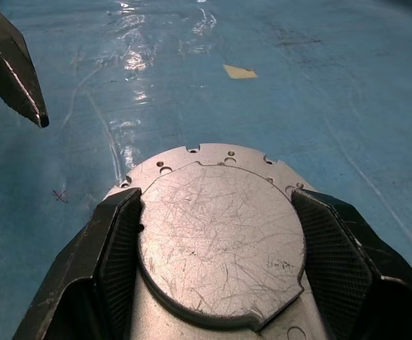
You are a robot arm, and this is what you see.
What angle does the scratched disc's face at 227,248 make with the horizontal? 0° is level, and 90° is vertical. 1 deg.
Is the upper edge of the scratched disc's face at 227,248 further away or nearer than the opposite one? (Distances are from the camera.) Further away.
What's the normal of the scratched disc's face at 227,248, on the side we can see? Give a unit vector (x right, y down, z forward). x=0.03, y=-0.69, z=-0.72
